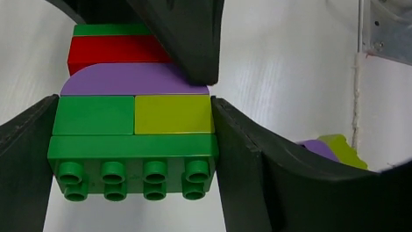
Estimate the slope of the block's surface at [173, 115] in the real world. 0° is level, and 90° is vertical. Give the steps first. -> Normal (right, down, forward): (0.13, -0.54, -0.83)
Up: (0.29, -0.15, -0.95)
Result: 25°.
